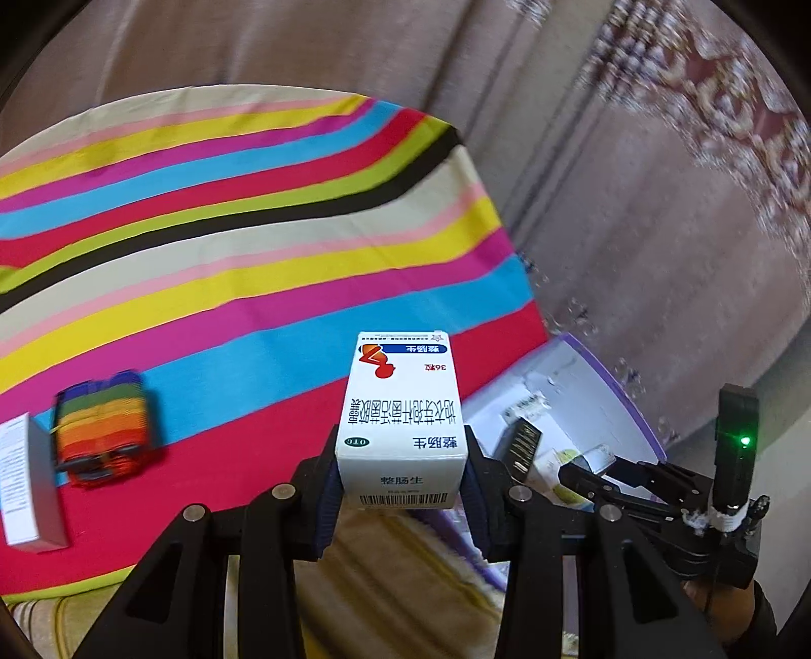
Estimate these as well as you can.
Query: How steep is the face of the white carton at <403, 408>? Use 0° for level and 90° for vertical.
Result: 19 degrees
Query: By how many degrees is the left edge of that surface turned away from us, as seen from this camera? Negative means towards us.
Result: -2
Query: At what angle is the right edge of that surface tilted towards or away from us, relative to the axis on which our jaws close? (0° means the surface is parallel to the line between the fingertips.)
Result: 0 degrees
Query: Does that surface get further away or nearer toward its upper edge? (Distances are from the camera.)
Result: further away
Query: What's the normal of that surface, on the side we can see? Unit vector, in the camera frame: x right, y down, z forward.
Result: x=0.03, y=-0.80, z=-0.60
